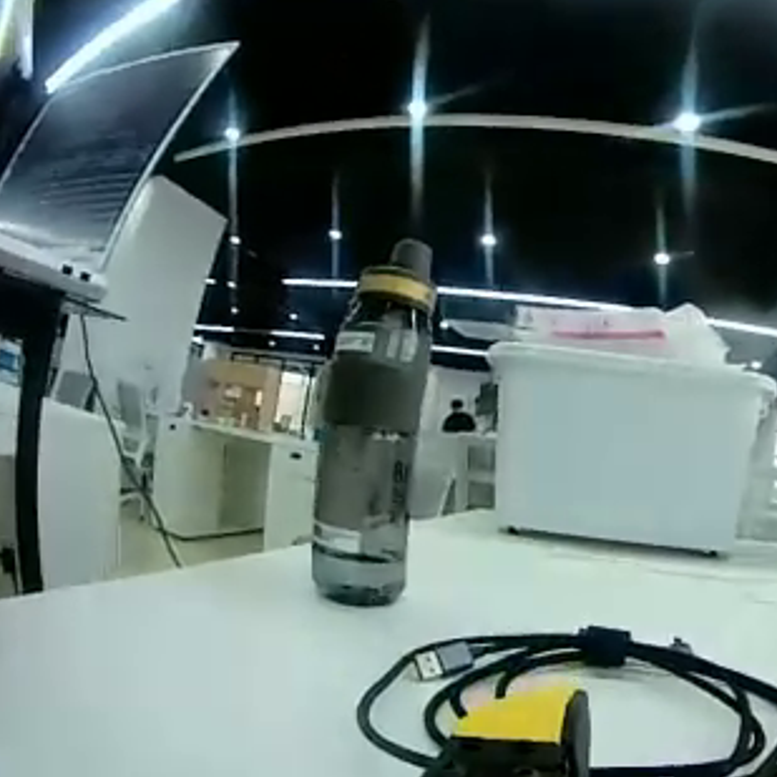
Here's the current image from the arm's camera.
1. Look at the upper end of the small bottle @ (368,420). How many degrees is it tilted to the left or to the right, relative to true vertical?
to the left by 1 degree
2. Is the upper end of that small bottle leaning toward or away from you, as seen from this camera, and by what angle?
away from me by 3 degrees
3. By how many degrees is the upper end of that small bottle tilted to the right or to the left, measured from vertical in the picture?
to the right by 8 degrees
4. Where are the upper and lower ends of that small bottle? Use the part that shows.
(406,239) and (356,605)
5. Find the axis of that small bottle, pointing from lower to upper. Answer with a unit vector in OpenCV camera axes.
x=0.16, y=-0.98, z=0.11
